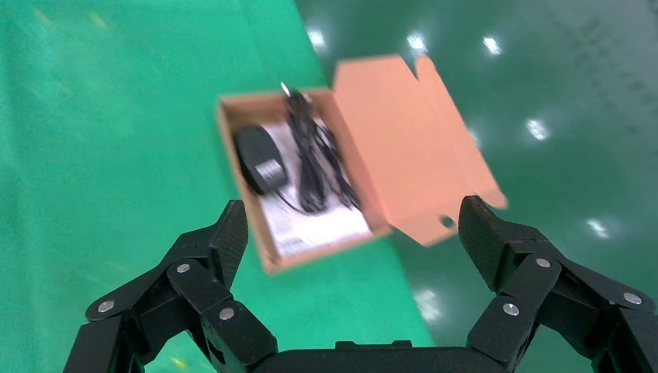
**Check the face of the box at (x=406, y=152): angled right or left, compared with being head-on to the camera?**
Right

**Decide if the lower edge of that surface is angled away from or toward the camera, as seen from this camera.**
Toward

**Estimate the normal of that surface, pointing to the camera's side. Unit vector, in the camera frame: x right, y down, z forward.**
[0.33, -0.38, -0.86]

